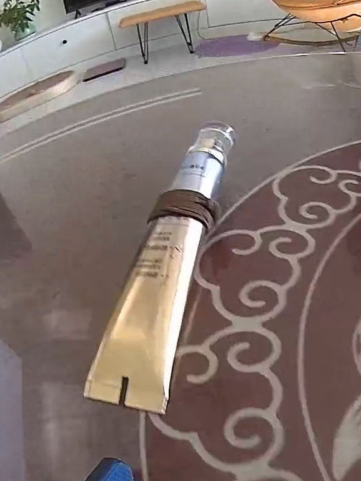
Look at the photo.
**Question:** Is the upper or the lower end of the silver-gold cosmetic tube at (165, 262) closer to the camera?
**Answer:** Lower

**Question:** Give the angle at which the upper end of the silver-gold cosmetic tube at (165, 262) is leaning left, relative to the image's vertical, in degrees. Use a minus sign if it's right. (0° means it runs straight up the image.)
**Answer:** -20

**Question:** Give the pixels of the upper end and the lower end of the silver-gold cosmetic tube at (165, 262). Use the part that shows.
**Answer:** (223, 123) and (122, 408)

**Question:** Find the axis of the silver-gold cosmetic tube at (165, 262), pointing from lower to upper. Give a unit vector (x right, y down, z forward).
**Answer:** (0.29, -0.83, 0.49)

